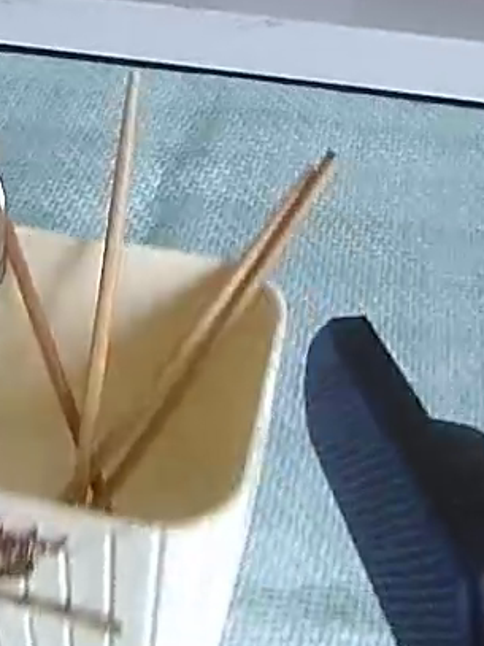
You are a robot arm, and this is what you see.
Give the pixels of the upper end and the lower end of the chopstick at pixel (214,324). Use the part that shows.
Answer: (327,150) and (94,494)
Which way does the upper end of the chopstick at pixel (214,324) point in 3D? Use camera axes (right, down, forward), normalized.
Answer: [0.55, -0.83, -0.06]
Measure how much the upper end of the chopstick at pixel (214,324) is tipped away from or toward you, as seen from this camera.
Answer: 5° toward
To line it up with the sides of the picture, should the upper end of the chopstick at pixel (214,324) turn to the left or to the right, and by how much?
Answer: turn it 34° left
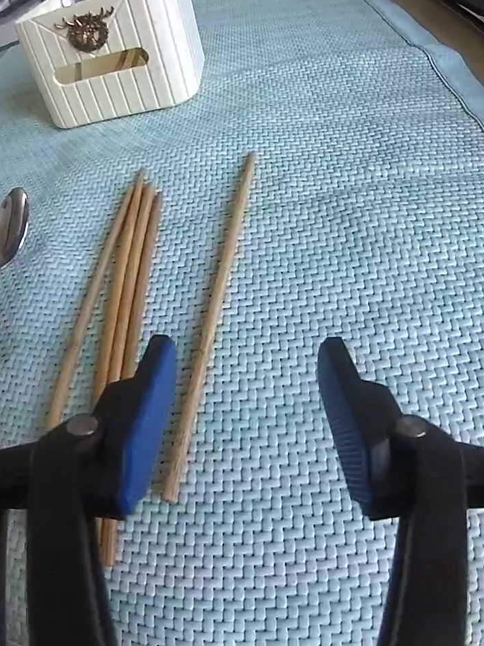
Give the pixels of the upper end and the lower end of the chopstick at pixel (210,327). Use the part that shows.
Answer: (253,151) and (169,502)
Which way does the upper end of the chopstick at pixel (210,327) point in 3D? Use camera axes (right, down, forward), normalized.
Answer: [0.16, -0.84, 0.51]
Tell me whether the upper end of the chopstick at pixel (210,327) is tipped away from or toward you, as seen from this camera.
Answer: away
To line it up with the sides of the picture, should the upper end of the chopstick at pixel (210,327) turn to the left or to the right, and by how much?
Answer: turn it 13° left
